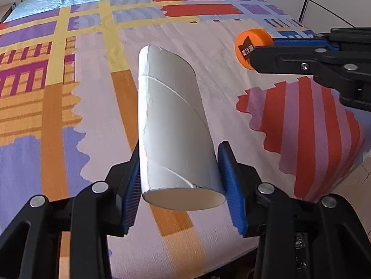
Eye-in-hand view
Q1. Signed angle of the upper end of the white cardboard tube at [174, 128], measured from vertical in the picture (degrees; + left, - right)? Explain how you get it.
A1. Ends: upper [163, 43]; lower [186, 213]
Result: 8

